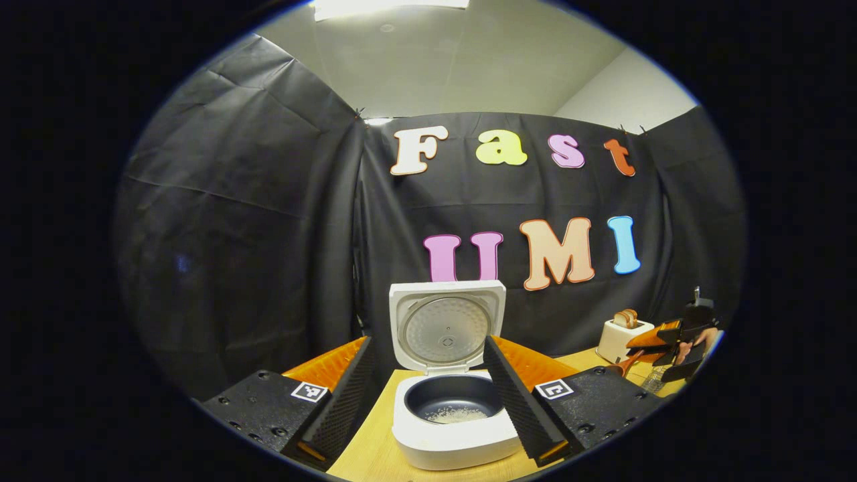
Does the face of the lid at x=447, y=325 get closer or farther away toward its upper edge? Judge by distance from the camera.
closer
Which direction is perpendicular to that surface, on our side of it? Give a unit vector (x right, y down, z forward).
x=0.06, y=0.12, z=-0.99
